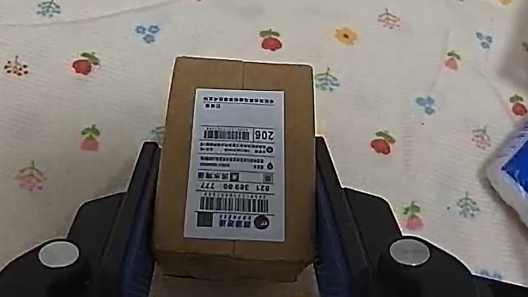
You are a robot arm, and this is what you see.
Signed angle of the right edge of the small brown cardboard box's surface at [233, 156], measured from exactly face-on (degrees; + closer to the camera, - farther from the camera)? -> -3
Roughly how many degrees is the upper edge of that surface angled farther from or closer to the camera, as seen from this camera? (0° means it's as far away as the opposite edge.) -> 23 deg farther from the camera
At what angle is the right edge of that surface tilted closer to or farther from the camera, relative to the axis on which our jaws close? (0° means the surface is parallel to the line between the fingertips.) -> 1 deg farther from the camera
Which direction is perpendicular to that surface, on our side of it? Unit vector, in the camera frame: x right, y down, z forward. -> (0.09, -0.40, -0.91)
